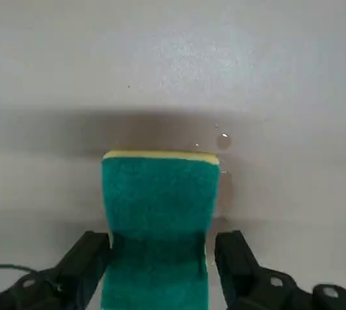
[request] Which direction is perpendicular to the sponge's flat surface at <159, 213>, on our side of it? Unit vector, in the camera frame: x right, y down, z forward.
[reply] (0.00, 0.25, -0.97)
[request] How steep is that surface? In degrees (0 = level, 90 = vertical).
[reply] 2 deg.
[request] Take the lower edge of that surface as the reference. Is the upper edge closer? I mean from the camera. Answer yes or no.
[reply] Yes.
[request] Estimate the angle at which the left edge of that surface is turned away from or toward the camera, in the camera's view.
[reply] 3 deg away from the camera.
